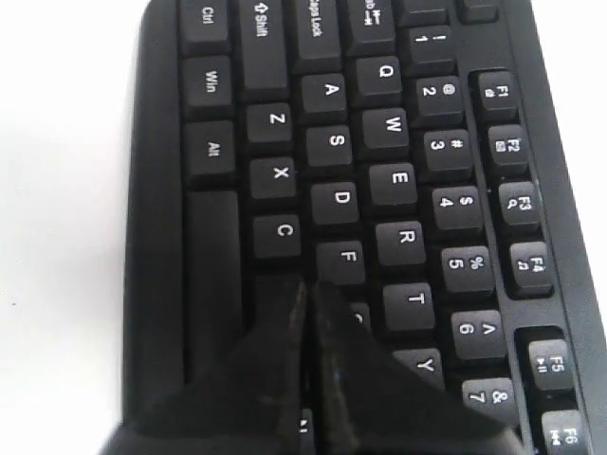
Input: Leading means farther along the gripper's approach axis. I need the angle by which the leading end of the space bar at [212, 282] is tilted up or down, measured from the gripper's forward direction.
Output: 57 degrees up.
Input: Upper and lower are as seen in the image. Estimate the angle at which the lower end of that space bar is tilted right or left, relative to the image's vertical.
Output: 0 degrees.
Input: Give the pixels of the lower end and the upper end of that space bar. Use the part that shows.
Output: [211, 379] and [212, 191]
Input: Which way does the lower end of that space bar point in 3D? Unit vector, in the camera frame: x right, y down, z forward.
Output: [0.04, 0.98, -0.18]
